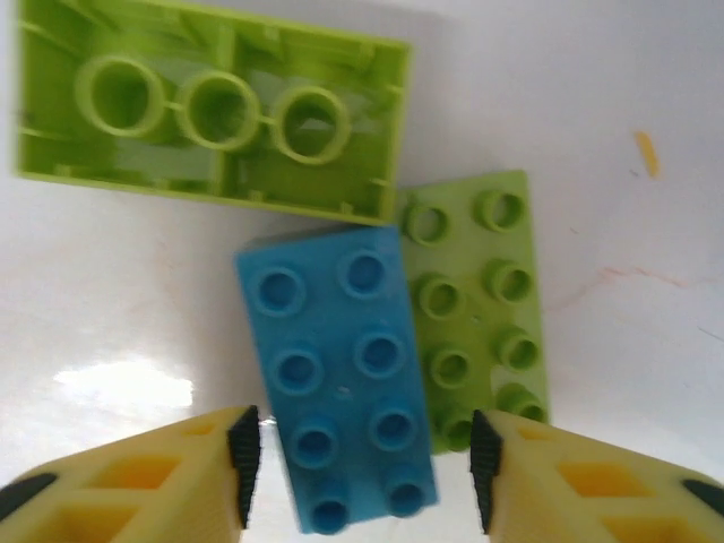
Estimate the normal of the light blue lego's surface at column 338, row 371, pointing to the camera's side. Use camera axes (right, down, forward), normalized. x=0.12, y=0.18, z=-0.98
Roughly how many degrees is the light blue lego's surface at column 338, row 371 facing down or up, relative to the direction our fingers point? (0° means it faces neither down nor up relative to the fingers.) 16 degrees up.
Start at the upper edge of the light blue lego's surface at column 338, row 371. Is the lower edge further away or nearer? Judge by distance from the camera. Further away.
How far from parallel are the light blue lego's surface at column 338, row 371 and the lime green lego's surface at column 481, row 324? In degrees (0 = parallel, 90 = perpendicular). 2 degrees.
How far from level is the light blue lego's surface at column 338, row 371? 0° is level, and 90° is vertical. 1 degree.
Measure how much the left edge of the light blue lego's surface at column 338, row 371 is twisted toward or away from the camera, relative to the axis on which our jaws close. 7 degrees toward.
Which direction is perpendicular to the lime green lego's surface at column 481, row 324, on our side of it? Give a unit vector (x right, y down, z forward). x=0.11, y=0.15, z=-0.98
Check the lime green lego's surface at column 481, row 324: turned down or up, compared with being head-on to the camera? Down.
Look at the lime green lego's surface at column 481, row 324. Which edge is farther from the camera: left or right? Right.
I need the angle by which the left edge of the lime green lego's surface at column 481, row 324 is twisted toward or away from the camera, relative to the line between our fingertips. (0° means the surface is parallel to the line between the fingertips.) 7 degrees toward.
